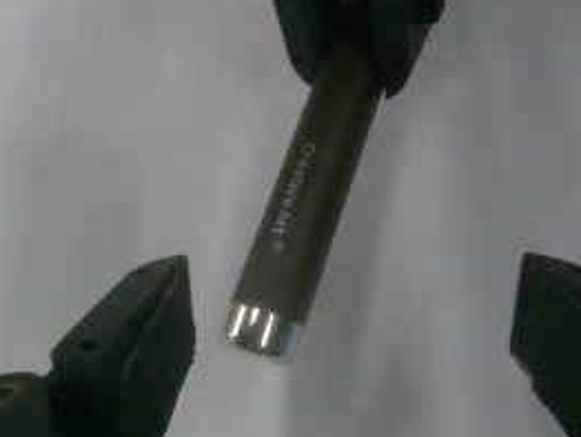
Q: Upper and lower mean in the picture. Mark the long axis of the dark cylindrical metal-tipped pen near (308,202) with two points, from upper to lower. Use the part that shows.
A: (368,41) and (252,352)
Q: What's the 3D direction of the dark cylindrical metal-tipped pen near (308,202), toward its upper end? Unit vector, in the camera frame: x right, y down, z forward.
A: [0.34, -0.88, 0.33]
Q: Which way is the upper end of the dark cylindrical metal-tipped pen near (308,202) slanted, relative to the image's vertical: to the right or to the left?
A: right
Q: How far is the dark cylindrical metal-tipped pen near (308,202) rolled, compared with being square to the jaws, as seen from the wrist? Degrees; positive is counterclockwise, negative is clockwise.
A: -23
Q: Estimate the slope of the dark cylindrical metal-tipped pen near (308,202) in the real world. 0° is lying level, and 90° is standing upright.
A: 3°
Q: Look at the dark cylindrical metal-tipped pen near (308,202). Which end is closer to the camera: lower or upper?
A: lower
